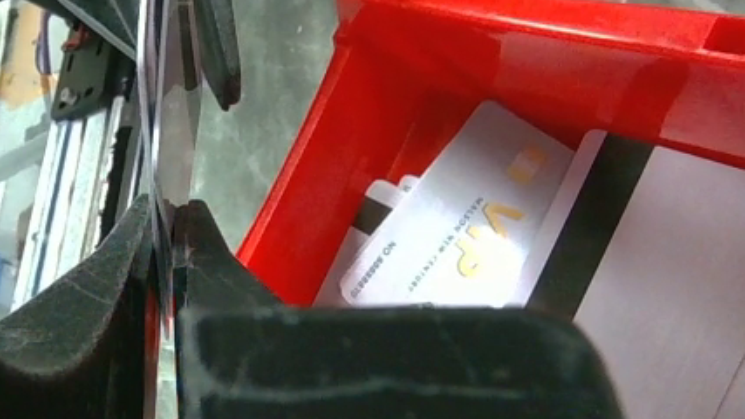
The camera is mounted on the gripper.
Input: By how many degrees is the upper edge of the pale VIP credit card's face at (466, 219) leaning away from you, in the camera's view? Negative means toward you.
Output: 17
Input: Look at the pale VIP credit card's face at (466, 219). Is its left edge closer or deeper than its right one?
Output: Deeper.
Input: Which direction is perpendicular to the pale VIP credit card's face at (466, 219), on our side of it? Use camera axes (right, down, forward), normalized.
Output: (-0.59, -0.26, -0.77)
